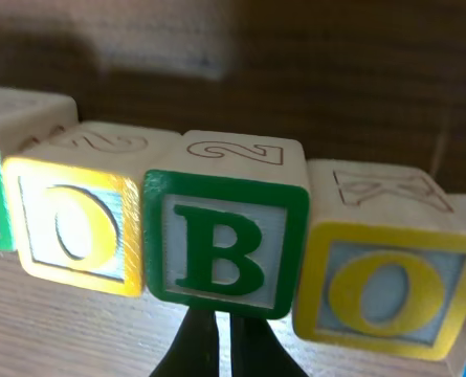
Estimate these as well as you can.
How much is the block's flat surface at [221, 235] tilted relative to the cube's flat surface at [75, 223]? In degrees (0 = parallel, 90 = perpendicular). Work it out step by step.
Normal (right, down, forward): [-0.13, 0.36, -0.92]
Other normal: [-0.15, 0.41, -0.90]
Result: 3 degrees.
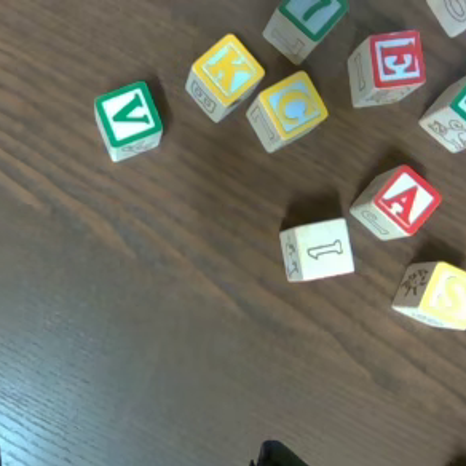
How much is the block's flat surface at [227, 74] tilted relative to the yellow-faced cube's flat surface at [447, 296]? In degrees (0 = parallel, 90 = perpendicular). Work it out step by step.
Normal (right, down, forward): [0.20, -0.06, -0.98]
Other normal: [0.19, -0.09, -0.98]
Result: 2 degrees.
